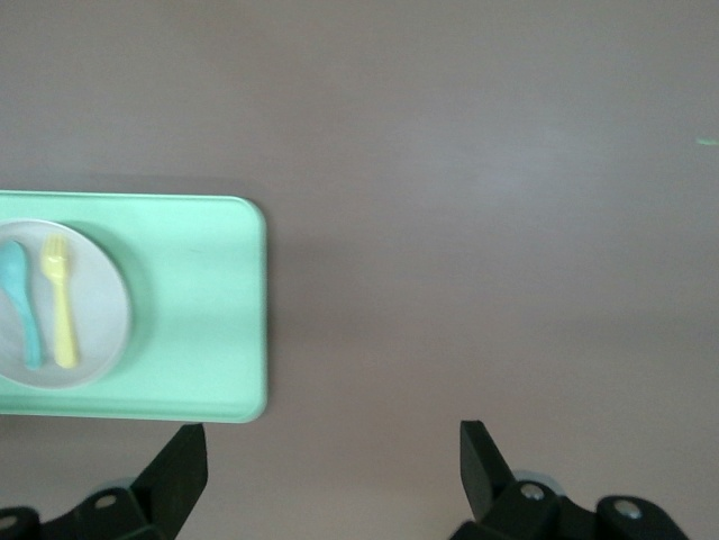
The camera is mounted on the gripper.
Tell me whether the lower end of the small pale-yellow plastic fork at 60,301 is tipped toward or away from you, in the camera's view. away from me
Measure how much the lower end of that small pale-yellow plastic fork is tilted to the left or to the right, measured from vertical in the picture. 8 degrees to the right
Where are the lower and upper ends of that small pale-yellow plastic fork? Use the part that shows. 69,368 and 51,234
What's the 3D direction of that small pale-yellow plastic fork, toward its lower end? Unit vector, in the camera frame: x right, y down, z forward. [0.02, 0.99, 0.15]
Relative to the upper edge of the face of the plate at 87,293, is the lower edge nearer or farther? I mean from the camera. farther
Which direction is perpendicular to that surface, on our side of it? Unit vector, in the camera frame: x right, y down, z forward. [0.02, 0.17, -0.98]
